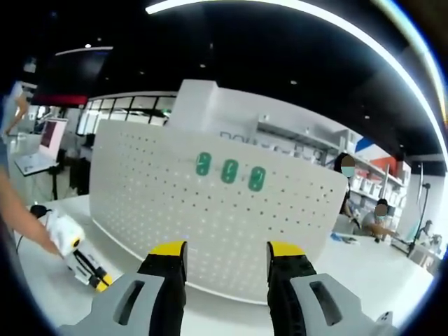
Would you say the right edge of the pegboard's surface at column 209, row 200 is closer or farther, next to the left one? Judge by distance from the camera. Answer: Closer.
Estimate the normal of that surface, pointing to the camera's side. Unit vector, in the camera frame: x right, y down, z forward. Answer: (-0.18, 0.01, -0.98)
